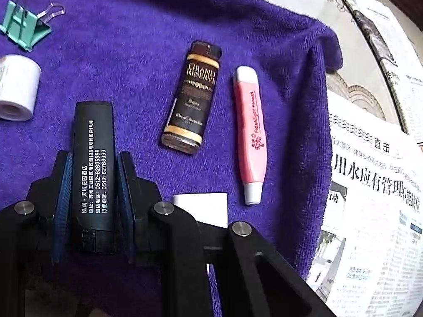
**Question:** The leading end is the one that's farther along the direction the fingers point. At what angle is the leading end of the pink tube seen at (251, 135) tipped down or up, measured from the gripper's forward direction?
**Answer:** Up by 45 degrees

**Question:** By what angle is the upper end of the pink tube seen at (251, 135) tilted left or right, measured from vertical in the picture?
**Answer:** Left by 4 degrees

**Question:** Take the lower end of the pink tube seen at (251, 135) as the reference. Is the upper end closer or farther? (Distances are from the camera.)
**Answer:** Farther

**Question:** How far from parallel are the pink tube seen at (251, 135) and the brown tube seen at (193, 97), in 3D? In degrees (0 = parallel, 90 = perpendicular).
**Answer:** 14 degrees

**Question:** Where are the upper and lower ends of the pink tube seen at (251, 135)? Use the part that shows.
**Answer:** (242, 65) and (252, 205)

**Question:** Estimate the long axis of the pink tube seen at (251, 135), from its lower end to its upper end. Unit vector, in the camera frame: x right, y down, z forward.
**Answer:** [0.00, -0.95, 0.31]

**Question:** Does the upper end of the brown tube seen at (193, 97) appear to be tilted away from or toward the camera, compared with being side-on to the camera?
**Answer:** Away

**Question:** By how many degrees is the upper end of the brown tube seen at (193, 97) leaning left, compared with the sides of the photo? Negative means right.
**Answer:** -15

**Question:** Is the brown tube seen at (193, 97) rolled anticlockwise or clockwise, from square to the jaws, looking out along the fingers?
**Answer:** Clockwise

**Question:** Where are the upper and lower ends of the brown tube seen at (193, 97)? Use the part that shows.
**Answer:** (207, 42) and (176, 151)

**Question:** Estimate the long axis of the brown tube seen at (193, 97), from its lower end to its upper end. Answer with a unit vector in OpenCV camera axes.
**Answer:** [0.23, -0.90, 0.38]

